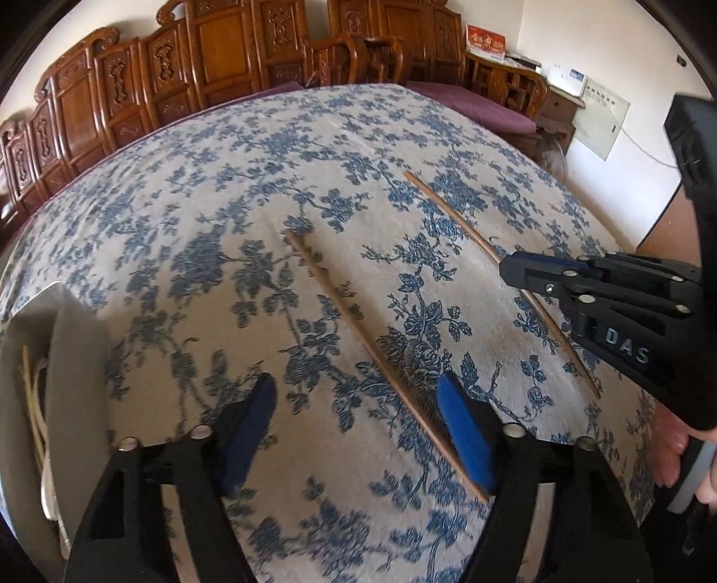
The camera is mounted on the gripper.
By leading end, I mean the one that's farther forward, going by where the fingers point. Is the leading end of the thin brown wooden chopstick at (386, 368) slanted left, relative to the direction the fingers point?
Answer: yes
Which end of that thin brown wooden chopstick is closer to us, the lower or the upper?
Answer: the lower end
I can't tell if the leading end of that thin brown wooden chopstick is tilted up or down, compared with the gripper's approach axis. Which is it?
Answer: up
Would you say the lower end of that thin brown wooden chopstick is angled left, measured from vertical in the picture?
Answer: no
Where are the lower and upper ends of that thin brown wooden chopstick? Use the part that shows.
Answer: (486, 502) and (287, 230)
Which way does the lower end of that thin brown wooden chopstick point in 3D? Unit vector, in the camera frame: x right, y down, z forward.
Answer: x=0.54, y=0.70, z=-0.47
